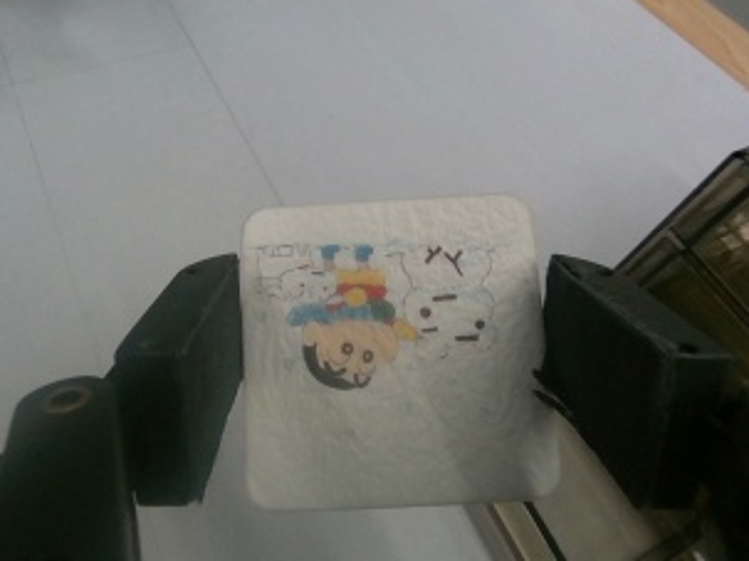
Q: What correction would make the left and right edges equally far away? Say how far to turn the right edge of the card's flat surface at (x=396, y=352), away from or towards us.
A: Turn it 3 deg towards us.
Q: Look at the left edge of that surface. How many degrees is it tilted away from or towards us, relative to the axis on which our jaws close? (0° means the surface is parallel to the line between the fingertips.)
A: 3 deg away.
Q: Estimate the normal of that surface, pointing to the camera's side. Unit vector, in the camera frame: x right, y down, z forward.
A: x=0.01, y=-0.13, z=-0.99
